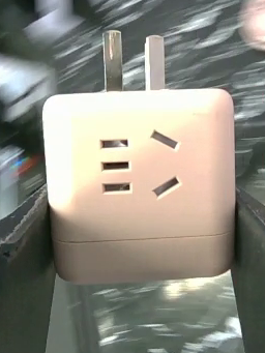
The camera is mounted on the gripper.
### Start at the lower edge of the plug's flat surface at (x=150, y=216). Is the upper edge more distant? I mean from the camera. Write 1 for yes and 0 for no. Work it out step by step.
Normal (right, down, forward): (-0.01, 0.21, -0.98)
Result: 0

